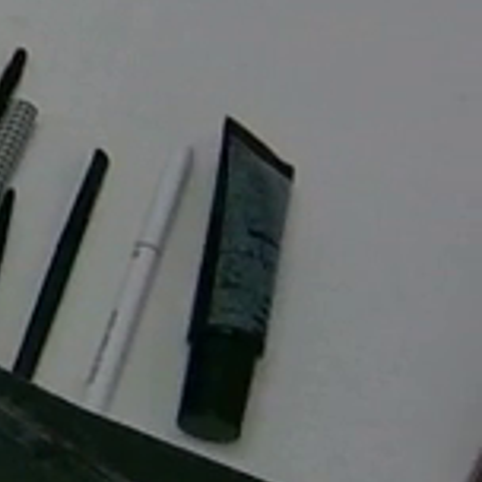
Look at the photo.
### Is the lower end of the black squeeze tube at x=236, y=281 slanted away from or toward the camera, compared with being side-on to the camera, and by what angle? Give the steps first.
Ends: lower x=210, y=440; upper x=262, y=121
Axis, upper to lower (right, down, forward): x=-0.12, y=0.81, z=-0.57
Result: Toward the camera by 33°.

